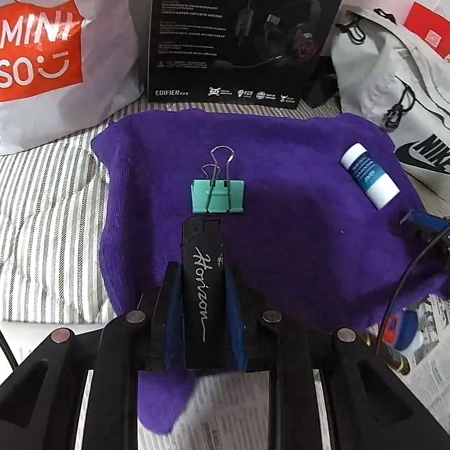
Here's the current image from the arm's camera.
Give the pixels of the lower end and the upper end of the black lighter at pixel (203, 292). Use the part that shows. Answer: (206, 369) and (200, 215)
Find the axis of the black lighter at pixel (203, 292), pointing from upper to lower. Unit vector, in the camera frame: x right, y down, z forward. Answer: [0.07, 0.92, -0.38]
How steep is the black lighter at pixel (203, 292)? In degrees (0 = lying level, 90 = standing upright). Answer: 4 deg
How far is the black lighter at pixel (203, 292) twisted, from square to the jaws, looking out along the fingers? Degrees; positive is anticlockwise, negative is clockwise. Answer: 3
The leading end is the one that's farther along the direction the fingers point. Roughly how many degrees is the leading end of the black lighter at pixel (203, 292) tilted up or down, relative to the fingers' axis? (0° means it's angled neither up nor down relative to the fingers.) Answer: 48 deg up
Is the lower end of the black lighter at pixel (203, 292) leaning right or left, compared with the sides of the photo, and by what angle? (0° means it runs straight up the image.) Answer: 2 deg right
